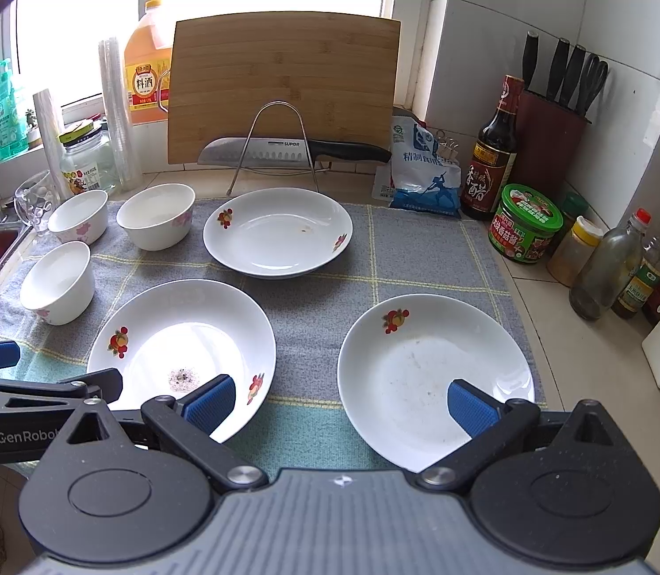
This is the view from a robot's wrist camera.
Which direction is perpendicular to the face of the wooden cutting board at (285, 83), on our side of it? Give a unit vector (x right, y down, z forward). (0.06, 0.45, -0.89)
